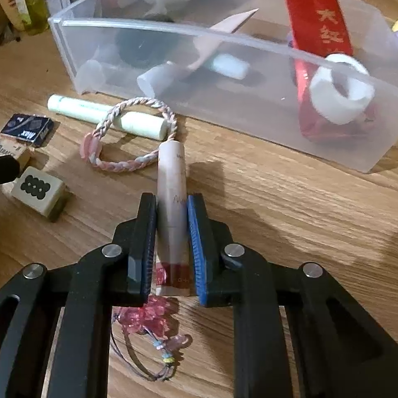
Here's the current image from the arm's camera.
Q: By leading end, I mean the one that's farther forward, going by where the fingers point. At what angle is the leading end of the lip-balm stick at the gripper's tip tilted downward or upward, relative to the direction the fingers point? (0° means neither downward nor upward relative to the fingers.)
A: 38 degrees up
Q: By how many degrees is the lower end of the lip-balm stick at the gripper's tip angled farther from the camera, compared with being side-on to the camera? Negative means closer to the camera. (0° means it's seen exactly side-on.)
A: -21
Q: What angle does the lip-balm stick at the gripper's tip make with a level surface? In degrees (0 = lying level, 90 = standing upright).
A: 3 degrees
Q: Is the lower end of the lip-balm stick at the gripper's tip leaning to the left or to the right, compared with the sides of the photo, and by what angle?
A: 1 degree right
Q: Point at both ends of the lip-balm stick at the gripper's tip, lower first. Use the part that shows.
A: <173, 295> and <170, 140>
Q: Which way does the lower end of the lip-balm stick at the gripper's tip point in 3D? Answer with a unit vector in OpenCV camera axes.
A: x=0.07, y=0.92, z=-0.39
